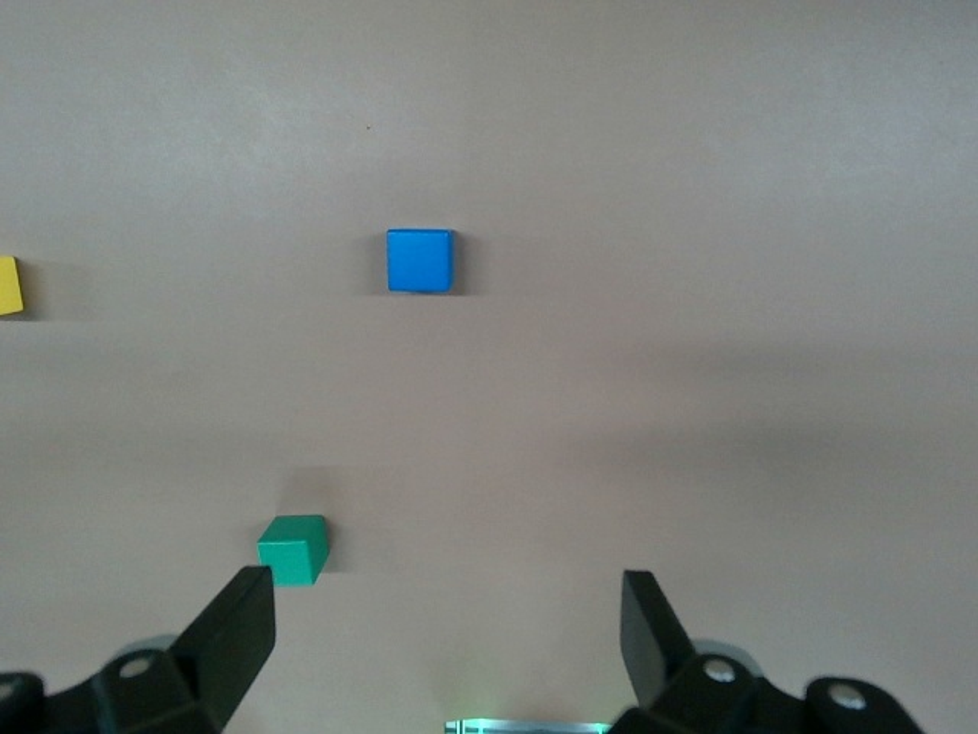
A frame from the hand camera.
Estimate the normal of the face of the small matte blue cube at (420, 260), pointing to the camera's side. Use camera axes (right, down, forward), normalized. (0.04, 0.25, -0.97)
